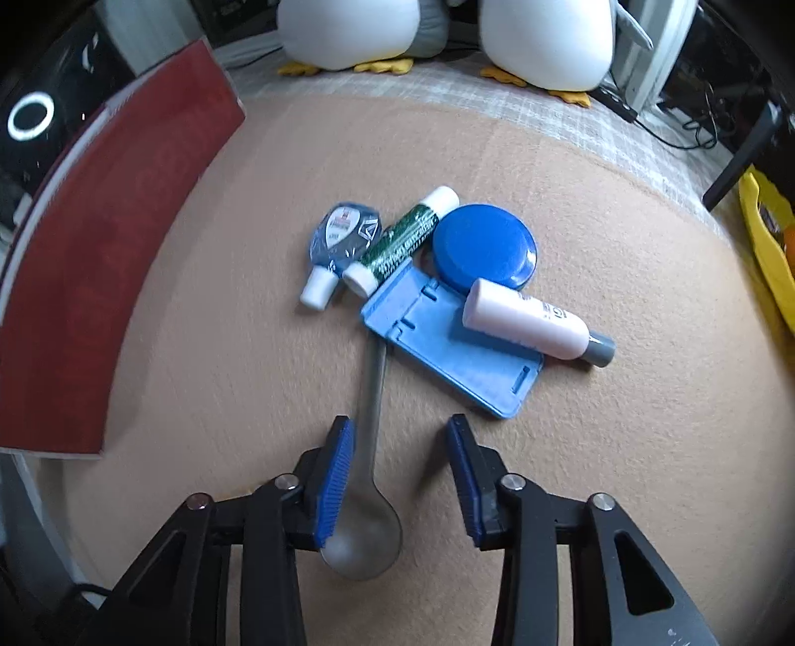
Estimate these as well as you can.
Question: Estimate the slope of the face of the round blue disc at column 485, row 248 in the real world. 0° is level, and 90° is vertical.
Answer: 3°

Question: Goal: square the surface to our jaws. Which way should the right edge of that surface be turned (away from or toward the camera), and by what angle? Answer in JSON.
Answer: {"turn": "away", "degrees": 7}

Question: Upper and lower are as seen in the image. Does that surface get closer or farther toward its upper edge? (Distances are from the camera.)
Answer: Farther

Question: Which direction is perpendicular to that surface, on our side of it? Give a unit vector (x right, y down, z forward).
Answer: (-0.13, -0.31, -0.94)

